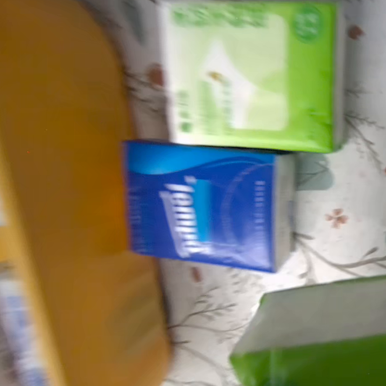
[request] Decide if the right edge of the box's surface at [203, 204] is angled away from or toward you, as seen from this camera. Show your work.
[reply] Normal (right, down, forward): [-0.58, 0.14, -0.80]
Result: toward me
